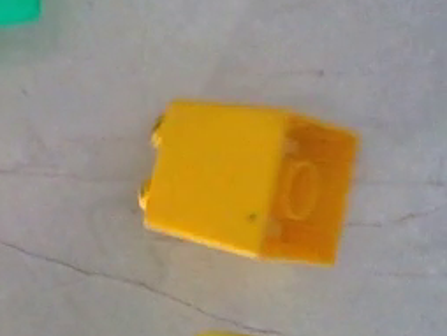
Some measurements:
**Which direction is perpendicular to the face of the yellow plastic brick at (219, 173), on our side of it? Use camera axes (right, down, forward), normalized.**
(-0.40, -0.15, -0.90)

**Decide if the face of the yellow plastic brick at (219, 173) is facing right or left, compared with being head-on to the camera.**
left

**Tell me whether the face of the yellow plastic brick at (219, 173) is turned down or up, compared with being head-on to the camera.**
up

